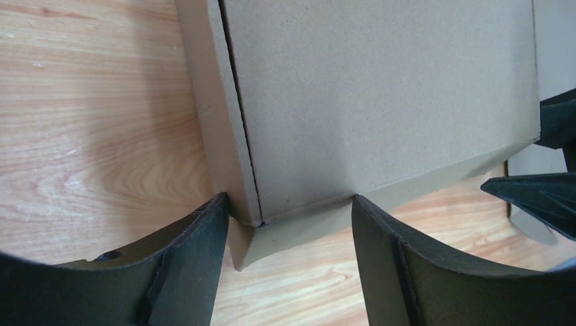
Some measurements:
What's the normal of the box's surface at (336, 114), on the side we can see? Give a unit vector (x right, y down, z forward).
(0.44, 0.00, -0.90)
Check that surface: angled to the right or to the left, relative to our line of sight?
Right
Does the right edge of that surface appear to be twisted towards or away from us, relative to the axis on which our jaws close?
Away
